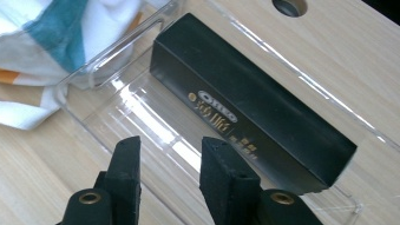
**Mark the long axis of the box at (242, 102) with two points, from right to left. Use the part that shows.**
(334, 183) and (161, 31)

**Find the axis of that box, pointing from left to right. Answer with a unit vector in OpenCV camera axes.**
[0.73, 0.68, -0.09]

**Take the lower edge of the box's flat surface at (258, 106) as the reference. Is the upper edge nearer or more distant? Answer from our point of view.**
more distant

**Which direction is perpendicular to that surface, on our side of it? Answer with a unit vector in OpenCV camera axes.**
[0.23, -0.40, -0.89]

